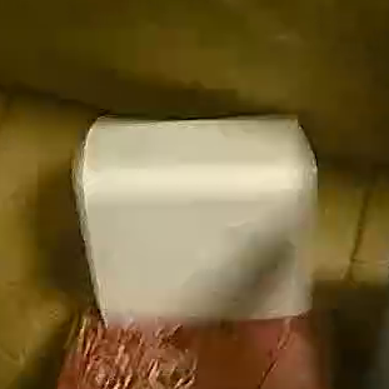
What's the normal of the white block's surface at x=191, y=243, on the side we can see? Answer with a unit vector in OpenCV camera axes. [-0.07, 0.53, -0.85]
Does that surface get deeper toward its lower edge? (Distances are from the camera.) yep
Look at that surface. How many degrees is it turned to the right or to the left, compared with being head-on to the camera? to the left by 5°
